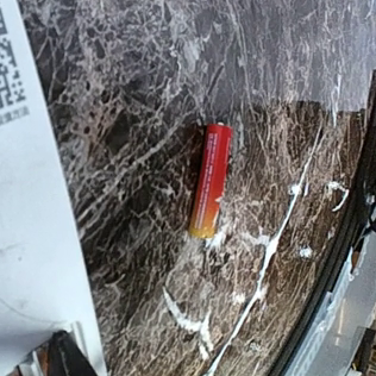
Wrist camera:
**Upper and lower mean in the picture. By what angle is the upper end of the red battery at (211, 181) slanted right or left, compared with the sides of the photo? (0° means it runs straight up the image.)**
11 deg right

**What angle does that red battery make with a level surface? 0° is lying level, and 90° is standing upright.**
0 deg

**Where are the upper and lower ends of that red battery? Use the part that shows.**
(220, 124) and (199, 237)

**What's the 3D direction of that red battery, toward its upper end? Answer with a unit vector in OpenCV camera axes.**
x=0.19, y=-0.98, z=-0.01

